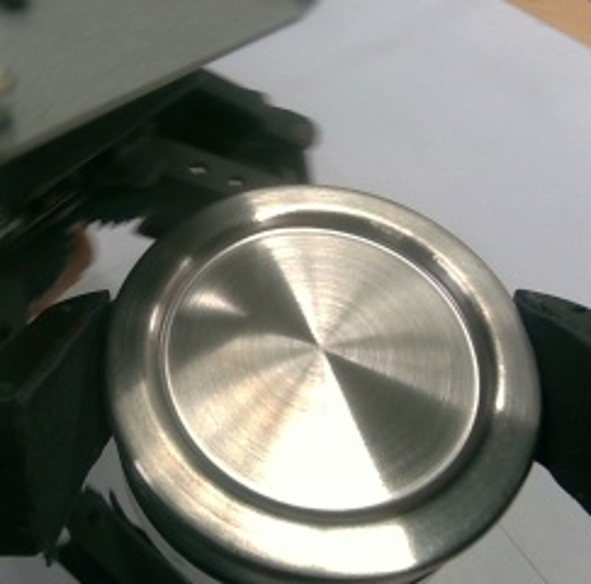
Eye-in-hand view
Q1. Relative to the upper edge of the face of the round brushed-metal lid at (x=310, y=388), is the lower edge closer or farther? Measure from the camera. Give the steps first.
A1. Normal (right, down, forward): (0.12, -0.48, -0.87)
Result: closer

